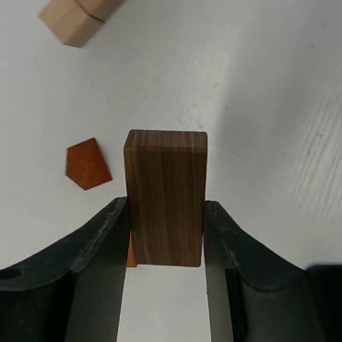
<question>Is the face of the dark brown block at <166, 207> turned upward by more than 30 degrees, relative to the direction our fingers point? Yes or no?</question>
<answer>No</answer>
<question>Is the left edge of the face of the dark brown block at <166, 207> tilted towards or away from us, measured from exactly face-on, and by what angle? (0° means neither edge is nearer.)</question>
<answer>7 degrees away from us</answer>
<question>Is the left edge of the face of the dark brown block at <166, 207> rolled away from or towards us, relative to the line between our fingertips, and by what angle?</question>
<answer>4 degrees away from us</answer>
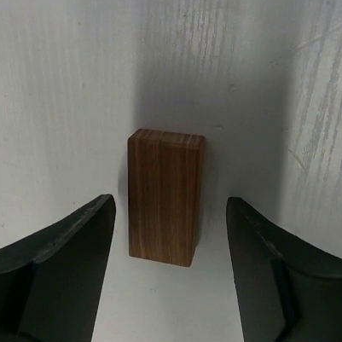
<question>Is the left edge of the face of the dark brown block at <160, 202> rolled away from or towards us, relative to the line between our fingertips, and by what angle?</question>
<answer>9 degrees away from us</answer>
